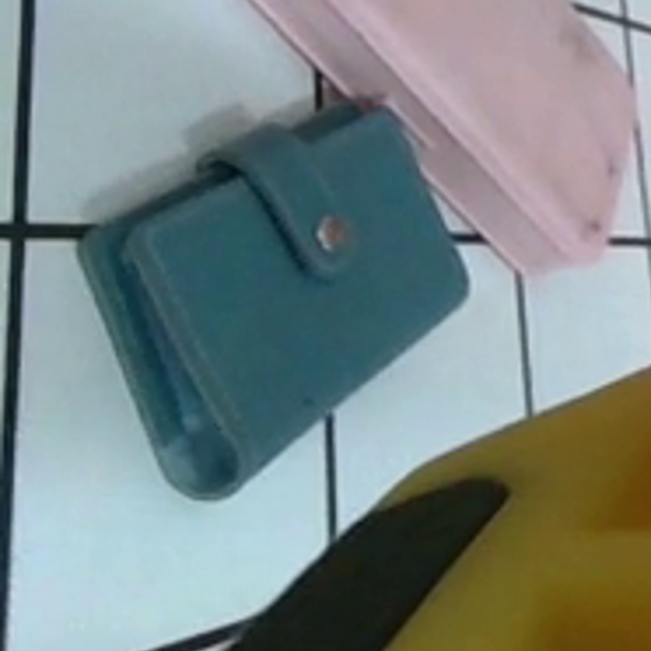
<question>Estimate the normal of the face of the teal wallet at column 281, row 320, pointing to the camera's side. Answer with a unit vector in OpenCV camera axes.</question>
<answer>(0.74, -0.19, -0.65)</answer>
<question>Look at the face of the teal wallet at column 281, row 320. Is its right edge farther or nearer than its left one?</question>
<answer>Farther</answer>
